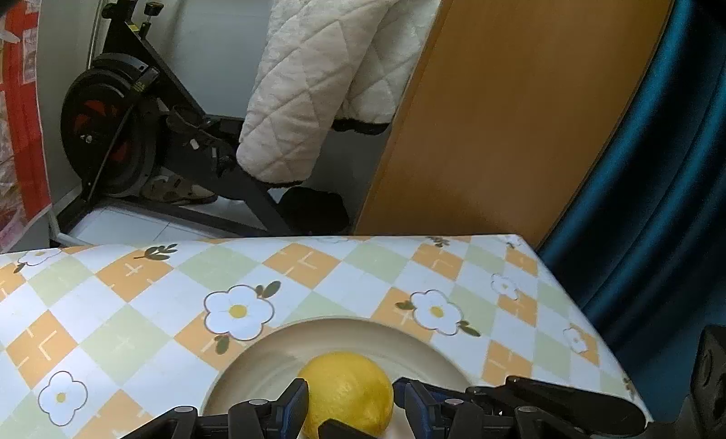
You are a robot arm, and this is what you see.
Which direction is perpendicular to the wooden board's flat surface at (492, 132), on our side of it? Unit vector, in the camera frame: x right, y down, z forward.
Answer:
x=-0.10, y=0.52, z=-0.85
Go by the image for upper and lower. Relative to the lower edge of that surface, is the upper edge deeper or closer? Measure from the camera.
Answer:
Closer
